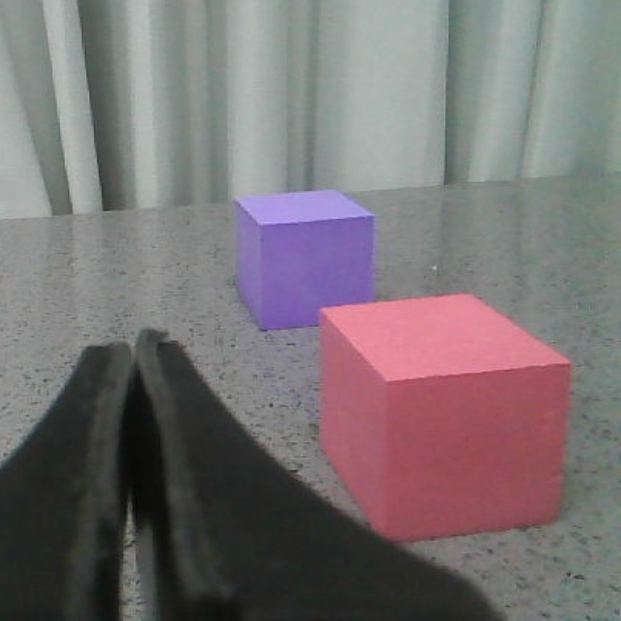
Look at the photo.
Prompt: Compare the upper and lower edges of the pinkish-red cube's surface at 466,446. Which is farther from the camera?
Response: The lower edge.

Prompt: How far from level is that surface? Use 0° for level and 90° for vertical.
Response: 90°.

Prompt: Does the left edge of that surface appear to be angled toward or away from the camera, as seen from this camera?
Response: Toward the camera.

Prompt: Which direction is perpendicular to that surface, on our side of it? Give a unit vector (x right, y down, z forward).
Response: [0.26, 0.39, -0.88]

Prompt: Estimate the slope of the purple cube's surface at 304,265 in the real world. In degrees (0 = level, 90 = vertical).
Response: 90°.

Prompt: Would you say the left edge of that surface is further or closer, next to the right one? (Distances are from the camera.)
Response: Closer.

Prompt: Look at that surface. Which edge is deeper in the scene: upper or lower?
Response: The lower edge.

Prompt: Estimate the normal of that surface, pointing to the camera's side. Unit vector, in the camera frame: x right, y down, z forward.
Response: [0.29, 0.39, -0.87]

